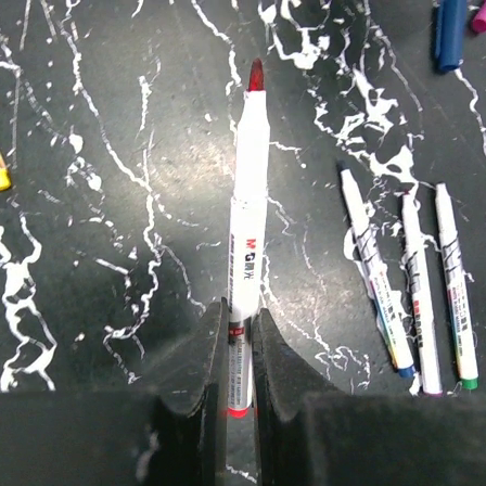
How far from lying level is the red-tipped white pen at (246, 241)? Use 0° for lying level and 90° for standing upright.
27°.
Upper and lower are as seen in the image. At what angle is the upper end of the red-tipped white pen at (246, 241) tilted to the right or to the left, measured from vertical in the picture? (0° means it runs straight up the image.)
4° to the right.
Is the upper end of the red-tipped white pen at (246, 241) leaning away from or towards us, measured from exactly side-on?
Towards us.
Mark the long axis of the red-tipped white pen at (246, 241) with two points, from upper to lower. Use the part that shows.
(259, 59) and (235, 417)
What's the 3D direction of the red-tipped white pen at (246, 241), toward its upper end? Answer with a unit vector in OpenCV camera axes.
(0.05, -0.88, -0.48)
